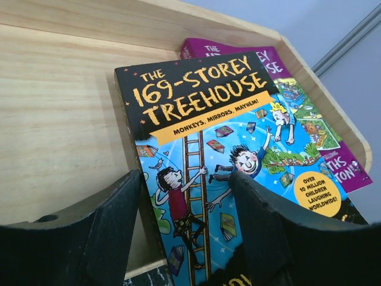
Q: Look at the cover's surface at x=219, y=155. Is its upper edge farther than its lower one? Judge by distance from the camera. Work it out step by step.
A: Normal (right, down, forward): x=0.21, y=-0.42, z=-0.88
Result: Yes.
